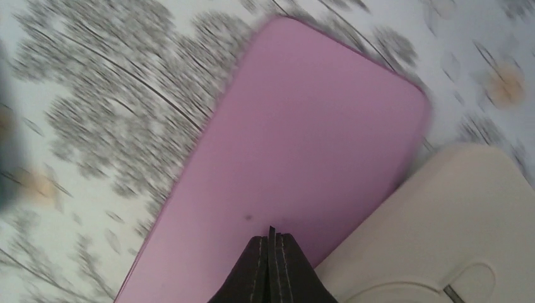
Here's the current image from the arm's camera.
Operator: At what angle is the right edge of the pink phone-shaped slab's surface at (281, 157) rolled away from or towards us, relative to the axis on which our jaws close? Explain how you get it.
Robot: Normal (right, down, forward): (-0.01, 0.03, -1.00)
Line between the fingertips: (1.00, -0.01, -0.04)
Result: 2° away from us
